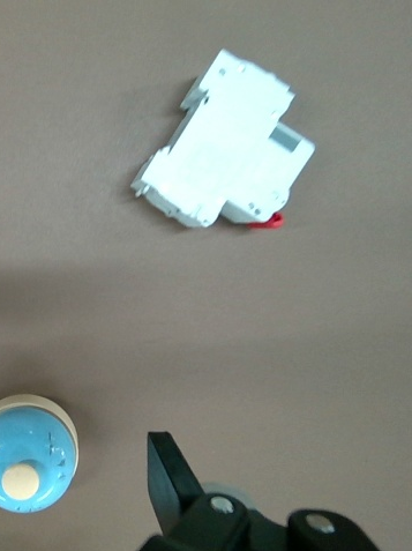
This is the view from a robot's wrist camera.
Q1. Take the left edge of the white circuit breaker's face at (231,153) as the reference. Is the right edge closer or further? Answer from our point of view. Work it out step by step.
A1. Normal (right, down, forward): x=0.31, y=0.09, z=-0.95
Result: further

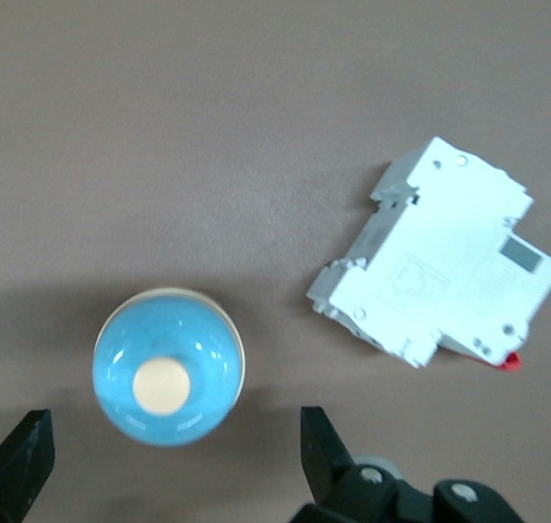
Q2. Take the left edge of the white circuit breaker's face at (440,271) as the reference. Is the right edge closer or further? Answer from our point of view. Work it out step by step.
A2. Normal (right, down, forward): x=0.16, y=-0.01, z=-0.99
Result: further

